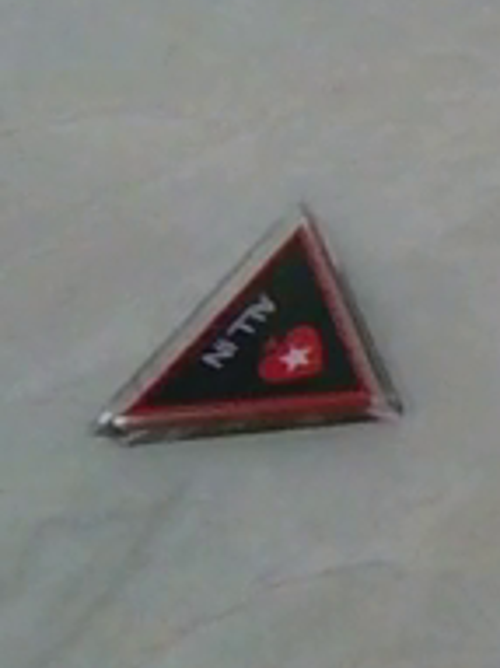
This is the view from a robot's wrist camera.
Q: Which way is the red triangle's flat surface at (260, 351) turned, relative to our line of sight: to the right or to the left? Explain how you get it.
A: Normal (right, down, forward): x=-0.49, y=-0.50, z=-0.71
Result: left
